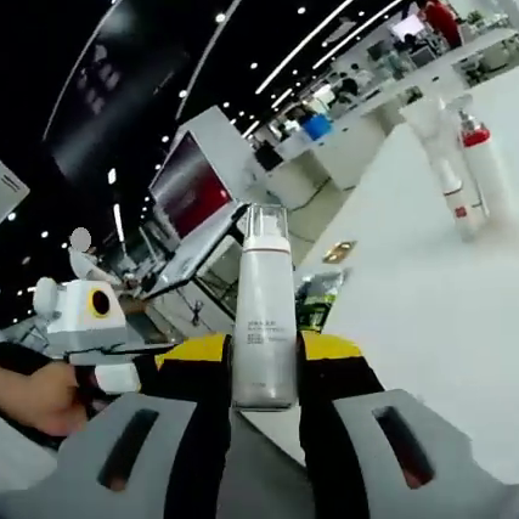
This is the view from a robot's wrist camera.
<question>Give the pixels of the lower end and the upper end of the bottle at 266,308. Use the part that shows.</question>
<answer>263,410 and 268,204</answer>
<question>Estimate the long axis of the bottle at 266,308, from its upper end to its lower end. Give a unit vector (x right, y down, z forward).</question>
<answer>[-0.04, 0.81, -0.58]</answer>
